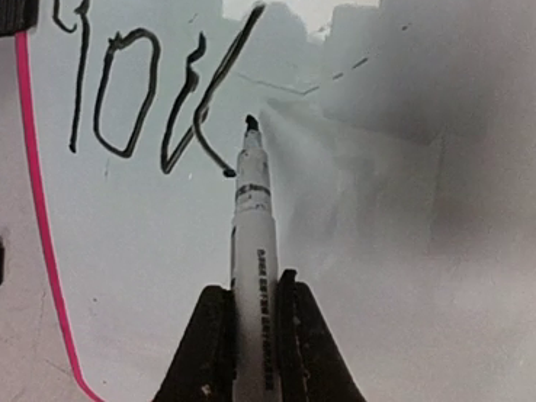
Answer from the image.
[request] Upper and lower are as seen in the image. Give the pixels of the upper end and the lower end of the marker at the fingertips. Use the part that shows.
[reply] 252,115 and 256,401
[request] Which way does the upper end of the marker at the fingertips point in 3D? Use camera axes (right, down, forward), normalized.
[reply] x=-0.03, y=-0.70, z=0.71
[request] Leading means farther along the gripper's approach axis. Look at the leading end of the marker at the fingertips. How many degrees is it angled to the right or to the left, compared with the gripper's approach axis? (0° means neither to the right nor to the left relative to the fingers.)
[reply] 0°
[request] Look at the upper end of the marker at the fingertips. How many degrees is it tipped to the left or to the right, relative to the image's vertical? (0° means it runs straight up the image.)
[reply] left by 1°
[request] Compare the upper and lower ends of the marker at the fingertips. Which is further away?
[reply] upper
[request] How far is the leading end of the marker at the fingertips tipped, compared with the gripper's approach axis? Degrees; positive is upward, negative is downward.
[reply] 1
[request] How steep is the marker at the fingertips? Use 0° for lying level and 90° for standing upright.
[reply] 25°
